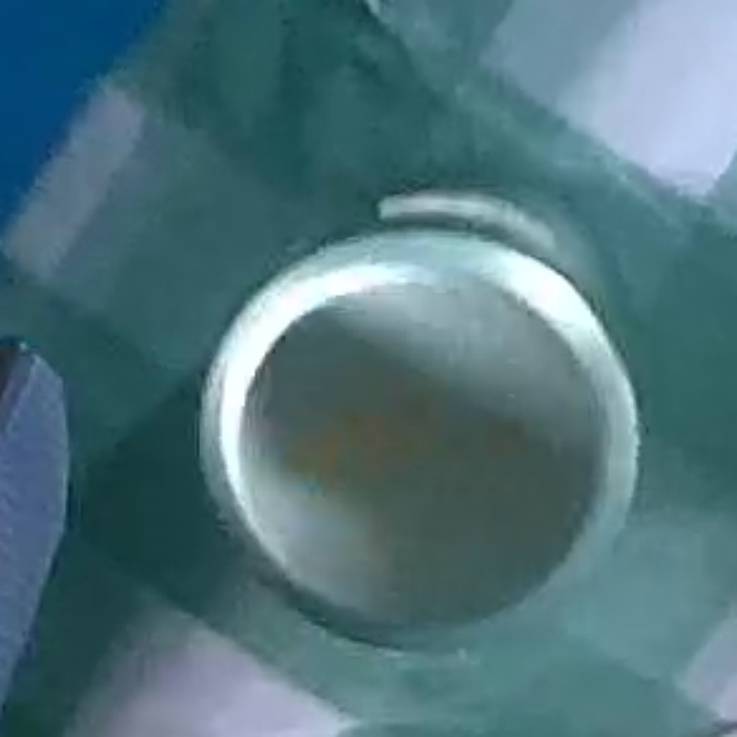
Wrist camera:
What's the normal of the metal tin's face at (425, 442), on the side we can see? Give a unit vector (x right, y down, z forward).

[-0.16, 0.18, -0.97]

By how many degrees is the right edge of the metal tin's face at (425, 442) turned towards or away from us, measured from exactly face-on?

7 degrees towards.

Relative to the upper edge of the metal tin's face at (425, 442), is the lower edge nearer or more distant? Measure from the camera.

More distant.

